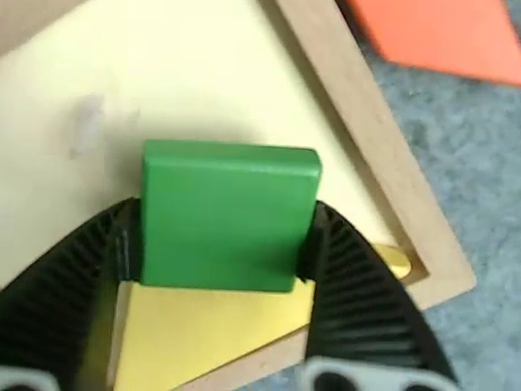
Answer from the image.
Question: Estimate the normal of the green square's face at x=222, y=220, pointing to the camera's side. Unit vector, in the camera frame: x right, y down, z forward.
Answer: [0.07, 0.59, -0.81]

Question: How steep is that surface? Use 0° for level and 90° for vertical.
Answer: 5°

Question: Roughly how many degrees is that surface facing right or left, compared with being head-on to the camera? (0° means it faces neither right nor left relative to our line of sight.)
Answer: 0°

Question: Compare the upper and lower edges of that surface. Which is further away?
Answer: lower

